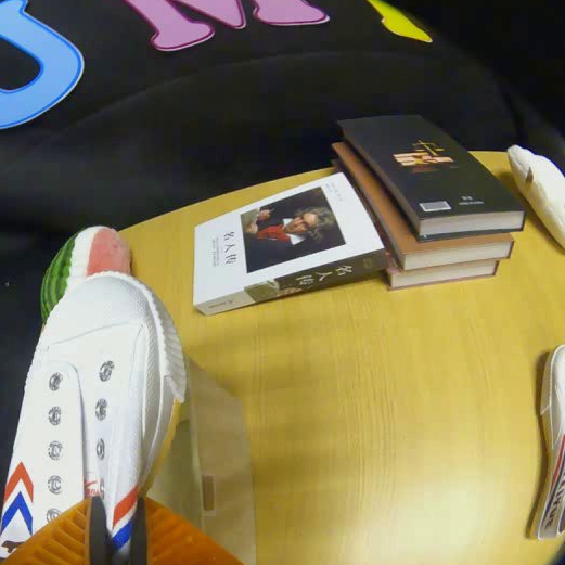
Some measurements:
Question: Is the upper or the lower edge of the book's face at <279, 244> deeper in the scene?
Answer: The upper edge

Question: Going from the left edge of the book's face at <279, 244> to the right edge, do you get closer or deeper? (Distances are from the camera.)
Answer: Closer

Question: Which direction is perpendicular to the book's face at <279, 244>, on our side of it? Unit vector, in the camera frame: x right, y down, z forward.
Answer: [-0.41, -0.54, -0.74]

